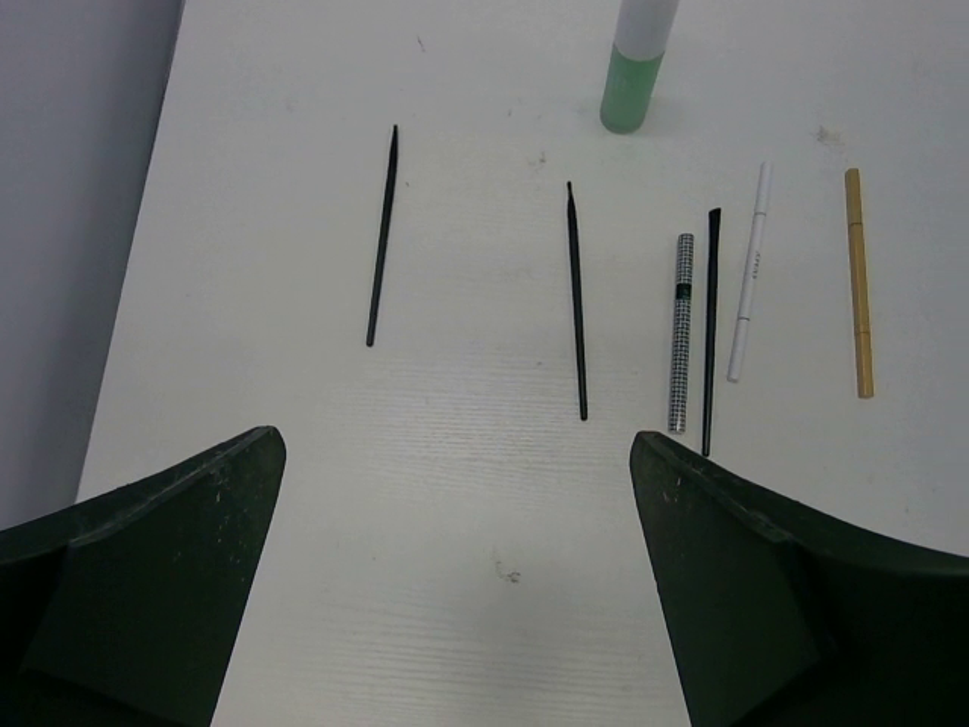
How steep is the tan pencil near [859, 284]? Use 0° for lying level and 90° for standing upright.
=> 1 degree
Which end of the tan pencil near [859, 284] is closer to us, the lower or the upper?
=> lower
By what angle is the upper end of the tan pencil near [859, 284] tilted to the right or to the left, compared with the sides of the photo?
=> left by 4 degrees
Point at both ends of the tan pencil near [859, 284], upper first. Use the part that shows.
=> [851, 168] and [867, 397]
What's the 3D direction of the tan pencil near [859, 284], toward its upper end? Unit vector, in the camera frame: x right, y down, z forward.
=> x=0.08, y=-0.97, z=0.24
